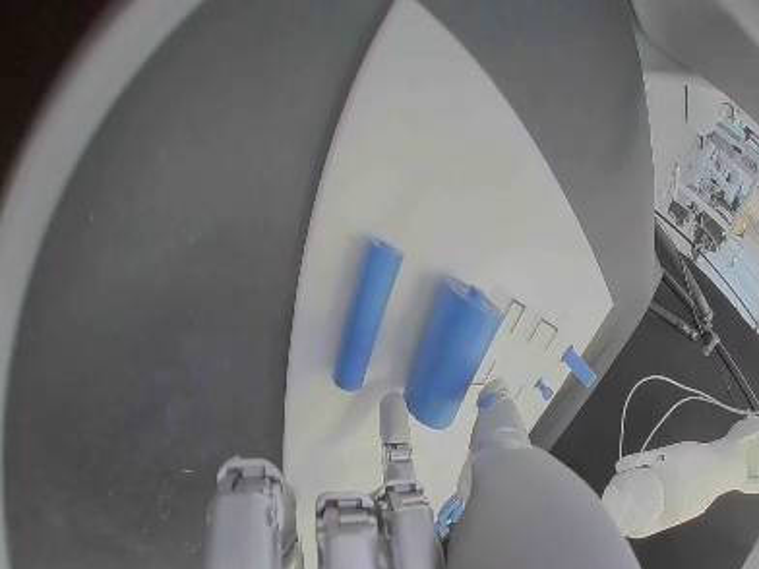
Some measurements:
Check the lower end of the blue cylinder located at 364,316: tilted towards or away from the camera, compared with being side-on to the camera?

away

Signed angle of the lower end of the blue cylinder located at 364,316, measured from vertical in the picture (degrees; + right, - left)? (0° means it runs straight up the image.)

-17

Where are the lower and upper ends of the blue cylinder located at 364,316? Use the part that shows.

344,389 and 389,244

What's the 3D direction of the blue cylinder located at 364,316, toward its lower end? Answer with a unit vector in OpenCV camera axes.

x=-0.37, y=0.90, z=0.23

